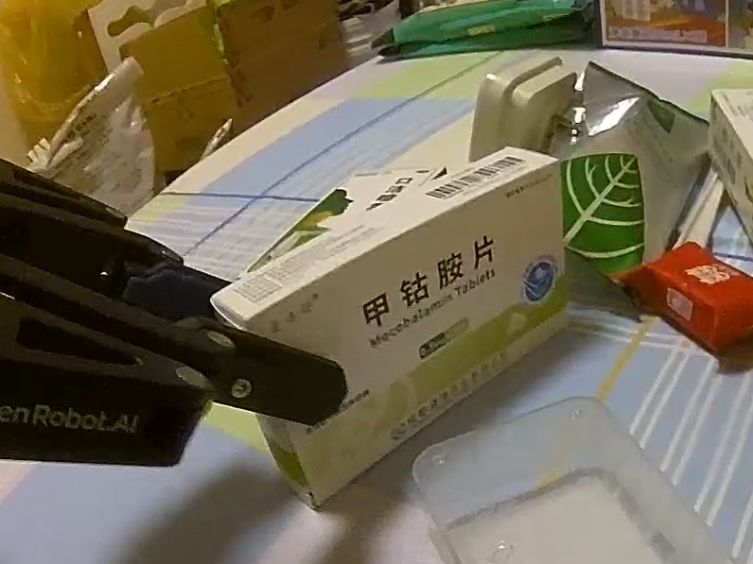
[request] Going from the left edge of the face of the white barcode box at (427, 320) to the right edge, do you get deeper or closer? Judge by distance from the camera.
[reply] Deeper
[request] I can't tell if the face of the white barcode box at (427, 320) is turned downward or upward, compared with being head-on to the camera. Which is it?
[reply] Down
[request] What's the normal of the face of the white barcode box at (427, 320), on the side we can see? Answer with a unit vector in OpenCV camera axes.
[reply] x=0.53, y=0.30, z=-0.79
